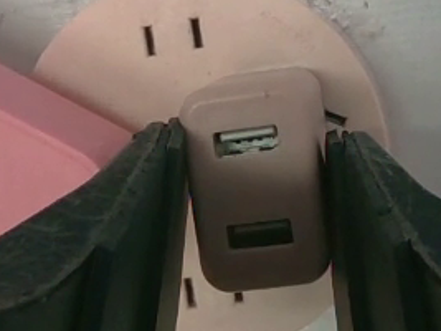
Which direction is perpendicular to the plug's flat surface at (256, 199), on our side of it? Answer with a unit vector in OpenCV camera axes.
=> (-0.15, 0.25, -0.96)
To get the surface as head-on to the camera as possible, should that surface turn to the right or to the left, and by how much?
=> Turn it right by 6 degrees
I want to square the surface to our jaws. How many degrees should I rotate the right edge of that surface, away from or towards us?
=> Turn it away from us by 5 degrees
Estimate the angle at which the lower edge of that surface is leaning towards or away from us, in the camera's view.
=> Away by 17 degrees
